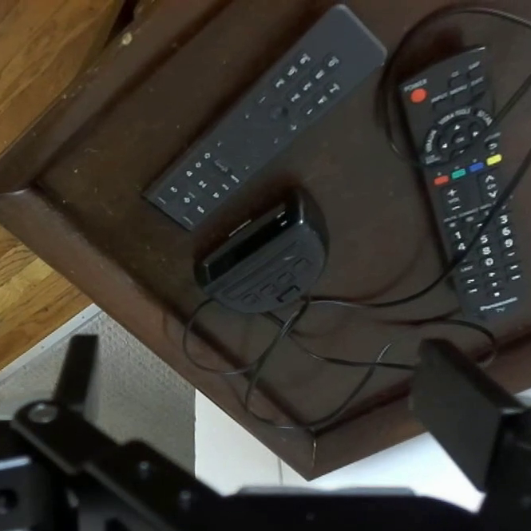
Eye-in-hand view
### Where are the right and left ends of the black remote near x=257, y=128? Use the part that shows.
x=367, y=27 and x=162, y=216

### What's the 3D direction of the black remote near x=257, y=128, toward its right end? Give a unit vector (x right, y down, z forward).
x=0.74, y=-0.55, z=-0.39

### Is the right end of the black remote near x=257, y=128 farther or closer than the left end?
closer

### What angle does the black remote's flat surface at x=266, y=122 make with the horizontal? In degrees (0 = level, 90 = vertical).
3°

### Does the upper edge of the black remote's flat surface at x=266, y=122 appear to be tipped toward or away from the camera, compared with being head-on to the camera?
toward

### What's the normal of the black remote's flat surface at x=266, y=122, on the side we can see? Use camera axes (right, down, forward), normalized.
x=0.05, y=0.62, z=-0.79

